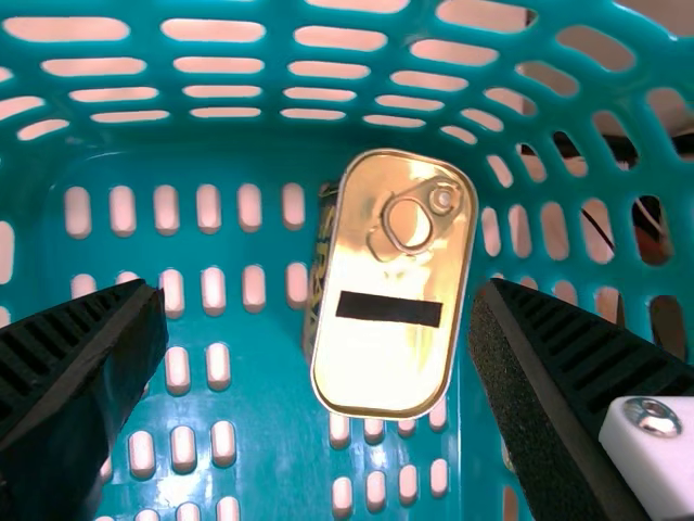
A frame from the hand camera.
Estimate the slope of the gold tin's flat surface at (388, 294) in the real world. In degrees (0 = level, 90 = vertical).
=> 2 deg
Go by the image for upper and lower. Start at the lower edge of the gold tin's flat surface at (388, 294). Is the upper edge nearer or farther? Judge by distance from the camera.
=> nearer
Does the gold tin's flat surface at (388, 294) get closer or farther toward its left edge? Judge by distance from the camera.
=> closer
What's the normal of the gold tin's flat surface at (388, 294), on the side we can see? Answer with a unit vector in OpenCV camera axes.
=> (0.21, 0.08, -0.97)
